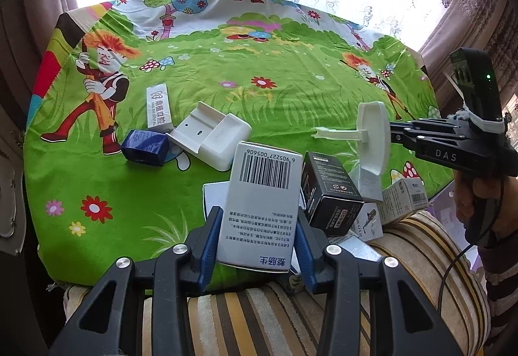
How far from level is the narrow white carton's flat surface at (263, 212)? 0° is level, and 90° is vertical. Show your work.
Normal (right, down, forward): x=0.16, y=-0.24, z=-0.96
Up: x=0.20, y=-0.43, z=-0.88
Result: 12 deg
